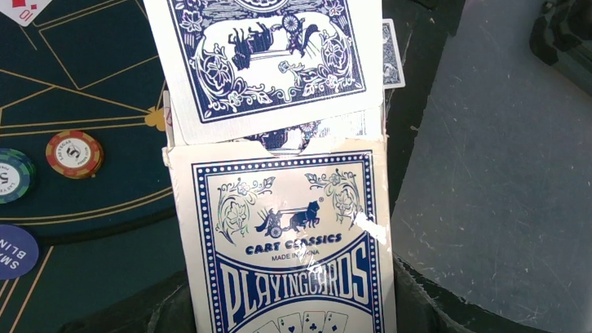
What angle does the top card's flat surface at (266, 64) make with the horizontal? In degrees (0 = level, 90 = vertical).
6 degrees
